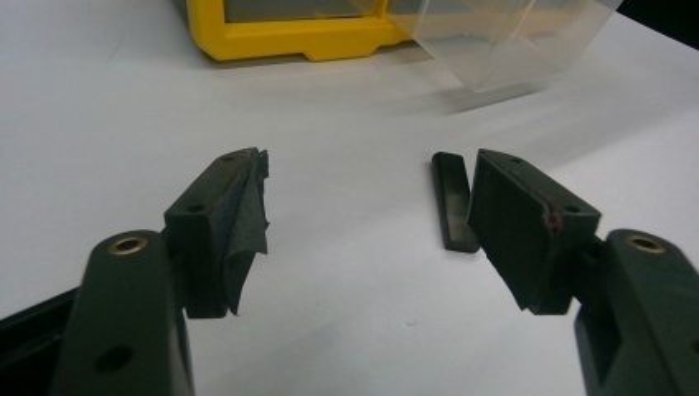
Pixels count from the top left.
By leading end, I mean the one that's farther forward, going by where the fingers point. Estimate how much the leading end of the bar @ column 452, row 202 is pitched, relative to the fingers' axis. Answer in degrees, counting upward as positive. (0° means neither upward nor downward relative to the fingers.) 32
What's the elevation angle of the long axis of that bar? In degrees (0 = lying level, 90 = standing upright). 2 degrees
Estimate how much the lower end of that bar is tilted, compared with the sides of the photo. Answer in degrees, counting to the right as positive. 7
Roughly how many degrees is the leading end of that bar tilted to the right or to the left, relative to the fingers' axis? to the right by 6 degrees
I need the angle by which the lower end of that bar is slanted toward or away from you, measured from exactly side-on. toward me by 40 degrees
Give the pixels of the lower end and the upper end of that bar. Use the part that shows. column 459, row 254 and column 446, row 150
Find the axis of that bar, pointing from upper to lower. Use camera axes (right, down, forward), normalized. [-0.09, 0.76, -0.65]
